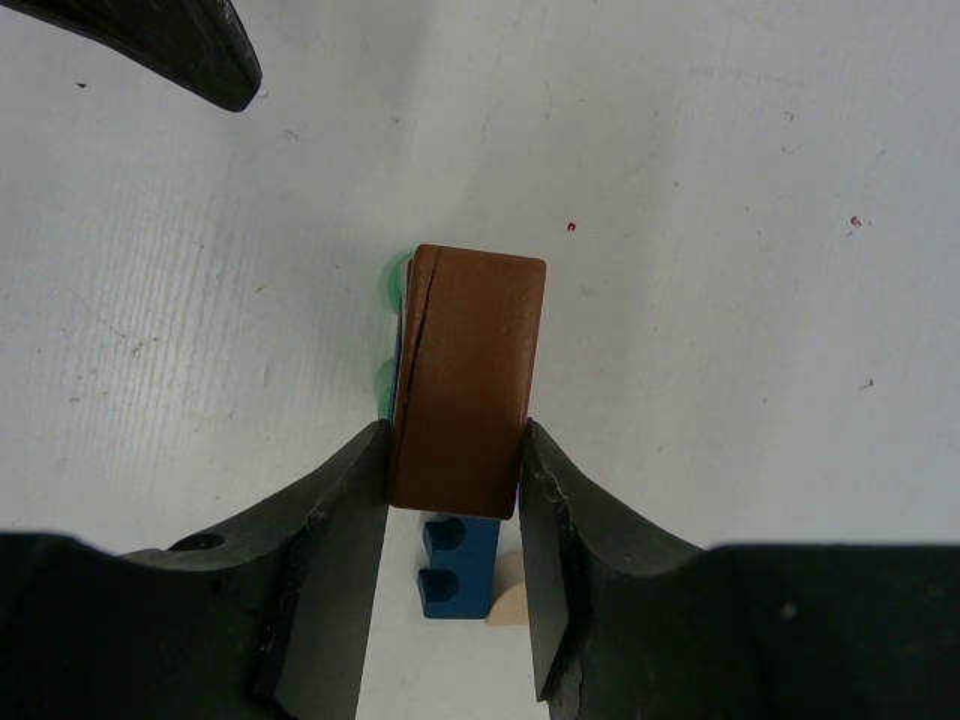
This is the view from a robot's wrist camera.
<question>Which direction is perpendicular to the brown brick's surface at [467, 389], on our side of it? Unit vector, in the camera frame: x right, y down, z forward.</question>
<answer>x=0.05, y=0.08, z=-1.00</answer>
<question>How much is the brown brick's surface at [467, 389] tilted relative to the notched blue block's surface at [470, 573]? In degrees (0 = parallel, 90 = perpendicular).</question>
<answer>12°.</answer>
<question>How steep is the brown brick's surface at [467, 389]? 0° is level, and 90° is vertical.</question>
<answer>10°.</answer>
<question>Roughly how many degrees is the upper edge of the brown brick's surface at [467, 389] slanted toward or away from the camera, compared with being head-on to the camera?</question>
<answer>7° toward.</answer>
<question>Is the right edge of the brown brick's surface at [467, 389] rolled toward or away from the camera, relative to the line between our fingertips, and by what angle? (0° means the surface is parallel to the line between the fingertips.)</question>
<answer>3° away.</answer>
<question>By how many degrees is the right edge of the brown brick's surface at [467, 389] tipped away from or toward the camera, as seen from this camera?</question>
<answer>1° away.</answer>
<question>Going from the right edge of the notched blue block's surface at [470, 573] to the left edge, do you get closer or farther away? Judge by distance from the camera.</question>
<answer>Closer.</answer>
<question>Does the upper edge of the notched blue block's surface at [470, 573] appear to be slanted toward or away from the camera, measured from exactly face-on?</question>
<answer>Toward.</answer>
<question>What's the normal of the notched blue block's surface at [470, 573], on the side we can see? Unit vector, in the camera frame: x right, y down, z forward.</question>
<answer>x=0.23, y=0.14, z=-0.96</answer>
